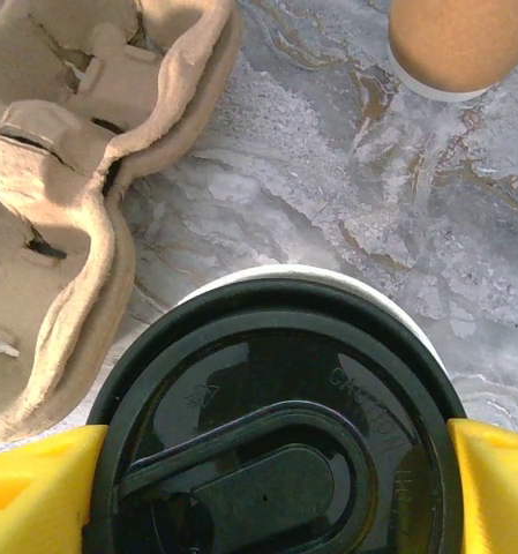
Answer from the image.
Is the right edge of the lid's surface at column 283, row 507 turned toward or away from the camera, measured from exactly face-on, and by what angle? 0 deg
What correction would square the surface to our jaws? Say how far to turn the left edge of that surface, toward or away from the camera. turn it 1 deg toward the camera
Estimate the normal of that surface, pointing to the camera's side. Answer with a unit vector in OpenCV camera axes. (-0.05, -0.22, -0.97)
